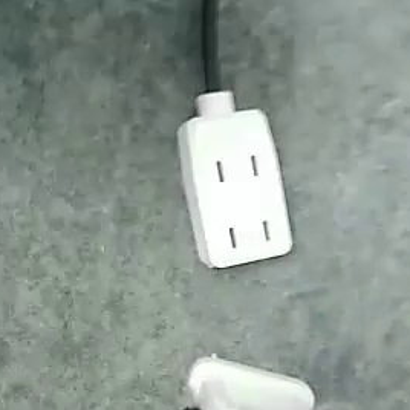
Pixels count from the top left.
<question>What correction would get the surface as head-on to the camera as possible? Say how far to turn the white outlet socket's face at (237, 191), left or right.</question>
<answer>Turn it left by 21°.</answer>
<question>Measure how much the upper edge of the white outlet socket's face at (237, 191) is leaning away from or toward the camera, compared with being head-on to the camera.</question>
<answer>0°.</answer>
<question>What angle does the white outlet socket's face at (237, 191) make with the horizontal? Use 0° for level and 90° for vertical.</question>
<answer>4°.</answer>
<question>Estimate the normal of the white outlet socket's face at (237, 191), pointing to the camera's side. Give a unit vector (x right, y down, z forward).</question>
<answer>[0.32, 0.01, -0.95]</answer>
